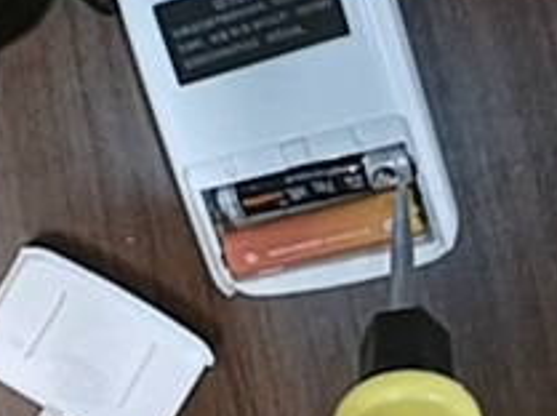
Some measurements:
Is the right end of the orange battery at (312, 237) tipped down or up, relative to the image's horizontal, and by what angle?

14° up

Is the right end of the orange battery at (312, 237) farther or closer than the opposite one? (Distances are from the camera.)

closer

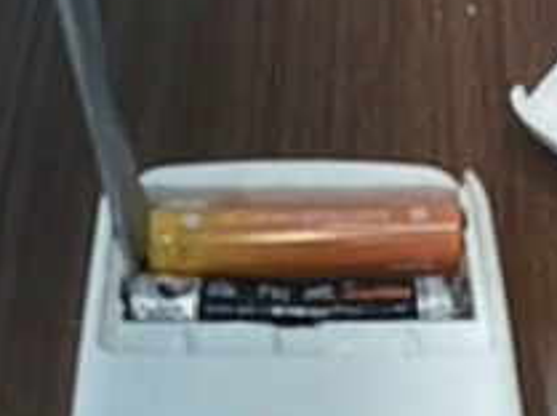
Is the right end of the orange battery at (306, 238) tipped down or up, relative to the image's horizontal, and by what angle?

2° up

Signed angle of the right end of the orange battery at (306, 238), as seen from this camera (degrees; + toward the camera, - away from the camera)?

0

